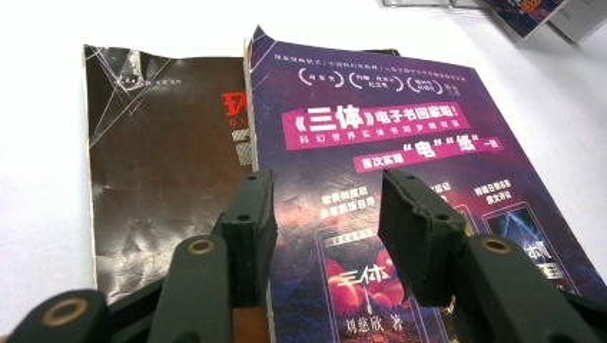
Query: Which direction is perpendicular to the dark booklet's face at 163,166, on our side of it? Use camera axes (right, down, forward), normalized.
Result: x=0.28, y=-0.48, z=-0.83
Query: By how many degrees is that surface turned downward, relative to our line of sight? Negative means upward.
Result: -30
